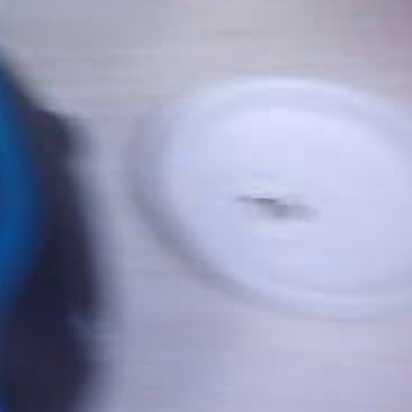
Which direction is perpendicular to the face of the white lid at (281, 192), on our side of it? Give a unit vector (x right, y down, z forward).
[0.11, -0.58, -0.80]
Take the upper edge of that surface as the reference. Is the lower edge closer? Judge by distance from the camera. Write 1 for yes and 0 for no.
1
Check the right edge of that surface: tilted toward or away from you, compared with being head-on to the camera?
Away.
